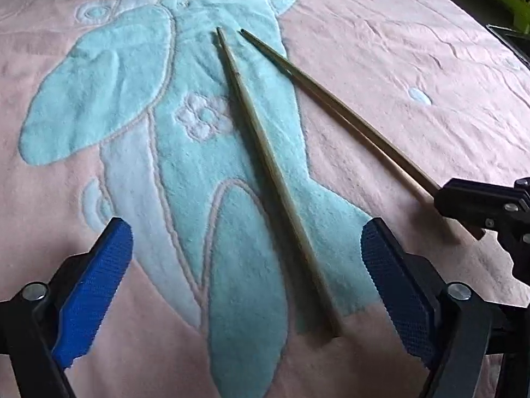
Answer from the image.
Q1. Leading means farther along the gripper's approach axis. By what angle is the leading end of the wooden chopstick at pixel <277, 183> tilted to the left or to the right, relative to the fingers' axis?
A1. to the left by 18 deg

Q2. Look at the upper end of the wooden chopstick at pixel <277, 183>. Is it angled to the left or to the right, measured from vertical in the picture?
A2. to the left

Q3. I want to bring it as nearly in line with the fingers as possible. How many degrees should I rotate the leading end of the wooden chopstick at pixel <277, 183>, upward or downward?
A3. turn it downward by 32 deg

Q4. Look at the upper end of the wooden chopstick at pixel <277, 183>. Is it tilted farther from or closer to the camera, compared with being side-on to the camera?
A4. farther from the camera

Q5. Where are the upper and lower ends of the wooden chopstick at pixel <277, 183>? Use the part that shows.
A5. <214, 28> and <337, 336>

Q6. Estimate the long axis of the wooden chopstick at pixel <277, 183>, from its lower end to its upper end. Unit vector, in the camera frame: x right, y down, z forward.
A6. (-0.30, -0.82, 0.48)

